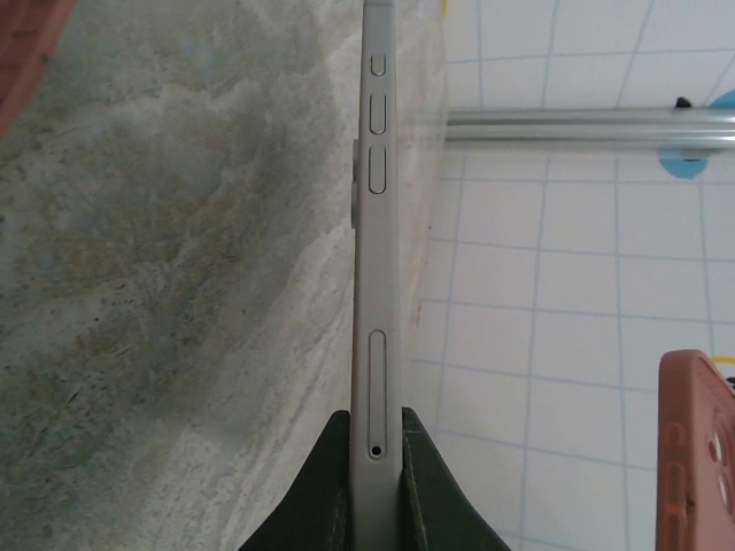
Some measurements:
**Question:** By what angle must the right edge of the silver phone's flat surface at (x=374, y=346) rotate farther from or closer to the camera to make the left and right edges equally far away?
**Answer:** Turn it 6° closer to the camera.

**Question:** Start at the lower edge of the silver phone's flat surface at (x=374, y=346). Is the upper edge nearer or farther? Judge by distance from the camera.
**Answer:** Farther.

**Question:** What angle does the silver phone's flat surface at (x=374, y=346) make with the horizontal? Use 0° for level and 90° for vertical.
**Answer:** 72°.

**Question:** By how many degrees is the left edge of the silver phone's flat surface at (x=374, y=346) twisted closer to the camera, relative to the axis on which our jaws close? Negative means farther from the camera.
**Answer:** 6

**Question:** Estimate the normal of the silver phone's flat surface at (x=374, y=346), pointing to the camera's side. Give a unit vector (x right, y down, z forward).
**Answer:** x=0.09, y=-0.37, z=-0.92

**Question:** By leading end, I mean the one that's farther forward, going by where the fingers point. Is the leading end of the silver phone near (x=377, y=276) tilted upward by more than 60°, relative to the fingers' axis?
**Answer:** No.

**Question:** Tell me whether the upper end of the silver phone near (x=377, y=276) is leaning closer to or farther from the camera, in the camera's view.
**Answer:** Farther from the camera.

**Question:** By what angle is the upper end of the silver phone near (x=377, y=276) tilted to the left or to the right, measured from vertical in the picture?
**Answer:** 1° to the right.

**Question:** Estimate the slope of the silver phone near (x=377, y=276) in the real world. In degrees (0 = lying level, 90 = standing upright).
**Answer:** 9°.

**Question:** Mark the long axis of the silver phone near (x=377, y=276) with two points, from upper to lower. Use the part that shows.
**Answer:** (x=380, y=0) and (x=373, y=550)

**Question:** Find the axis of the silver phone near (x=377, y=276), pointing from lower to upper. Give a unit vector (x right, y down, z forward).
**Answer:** x=0.02, y=-0.93, z=0.37

